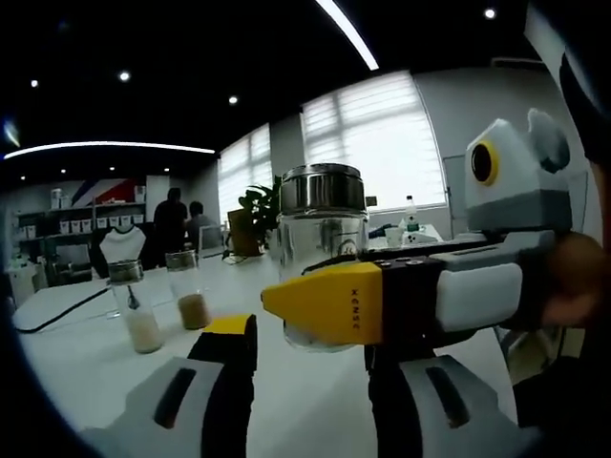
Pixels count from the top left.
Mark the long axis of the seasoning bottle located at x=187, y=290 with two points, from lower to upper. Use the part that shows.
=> x=199, y=328 and x=179, y=251
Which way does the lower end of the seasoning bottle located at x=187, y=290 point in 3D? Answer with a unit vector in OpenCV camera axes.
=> x=0.13, y=0.99, z=0.05
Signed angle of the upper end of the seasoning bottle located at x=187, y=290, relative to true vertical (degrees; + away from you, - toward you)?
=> 0
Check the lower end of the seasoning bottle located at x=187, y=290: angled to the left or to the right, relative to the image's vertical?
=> To the right
